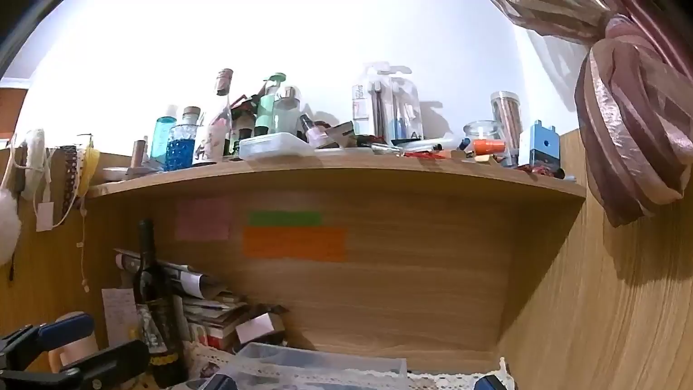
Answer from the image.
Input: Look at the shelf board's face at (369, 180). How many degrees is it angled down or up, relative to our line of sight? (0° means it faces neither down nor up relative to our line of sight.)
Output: 80° down
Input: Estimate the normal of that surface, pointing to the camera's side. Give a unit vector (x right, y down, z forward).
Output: [-0.03, 0.99, -0.12]
